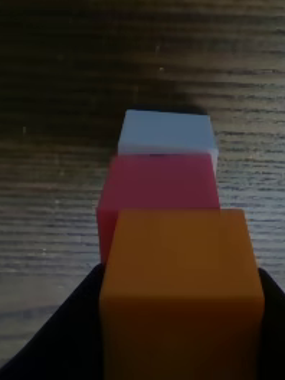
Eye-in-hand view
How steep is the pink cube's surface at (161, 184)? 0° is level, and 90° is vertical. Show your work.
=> Normal (right, down, forward): x=-0.03, y=-0.85, z=-0.53
Up: x=-0.02, y=0.45, z=-0.89
Result: 85 deg.
